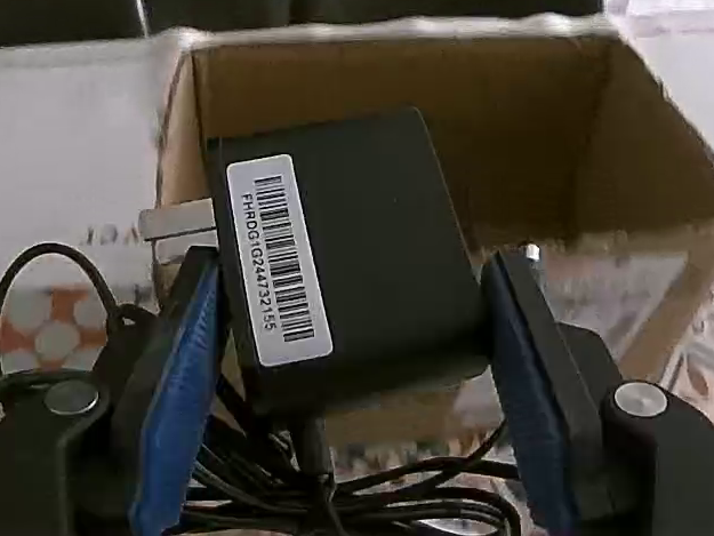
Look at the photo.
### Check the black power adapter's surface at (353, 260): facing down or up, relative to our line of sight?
up

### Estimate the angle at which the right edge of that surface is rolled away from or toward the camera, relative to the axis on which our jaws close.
2° toward

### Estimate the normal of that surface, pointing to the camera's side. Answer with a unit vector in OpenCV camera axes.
(-0.02, -0.39, -0.92)

